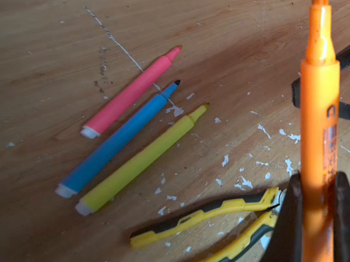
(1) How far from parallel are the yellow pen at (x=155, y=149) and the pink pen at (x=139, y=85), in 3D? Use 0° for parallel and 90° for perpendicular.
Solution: 15°
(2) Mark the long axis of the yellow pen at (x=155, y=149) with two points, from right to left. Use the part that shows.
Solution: (x=208, y=104) and (x=79, y=213)
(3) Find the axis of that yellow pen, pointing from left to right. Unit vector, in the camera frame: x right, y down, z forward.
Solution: (0.75, -0.65, 0.15)
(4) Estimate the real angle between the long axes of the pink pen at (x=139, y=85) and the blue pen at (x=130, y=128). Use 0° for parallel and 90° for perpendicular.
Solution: 4°
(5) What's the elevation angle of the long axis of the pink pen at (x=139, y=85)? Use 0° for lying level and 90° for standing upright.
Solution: 0°
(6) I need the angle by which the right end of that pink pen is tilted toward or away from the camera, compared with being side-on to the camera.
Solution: away from the camera by 17°
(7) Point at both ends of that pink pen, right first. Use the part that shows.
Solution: (x=181, y=45) and (x=86, y=136)
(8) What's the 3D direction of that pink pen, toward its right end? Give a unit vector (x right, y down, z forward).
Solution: (0.56, -0.80, 0.23)
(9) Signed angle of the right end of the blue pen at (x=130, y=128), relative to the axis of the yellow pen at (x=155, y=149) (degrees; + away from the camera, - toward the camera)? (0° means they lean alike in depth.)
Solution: 5
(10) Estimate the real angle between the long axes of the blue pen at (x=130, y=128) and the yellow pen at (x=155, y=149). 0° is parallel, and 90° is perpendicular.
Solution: 11°
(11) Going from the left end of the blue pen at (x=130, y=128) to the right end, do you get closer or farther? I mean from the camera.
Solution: farther
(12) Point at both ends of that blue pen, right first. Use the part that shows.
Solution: (x=180, y=80) and (x=60, y=196)
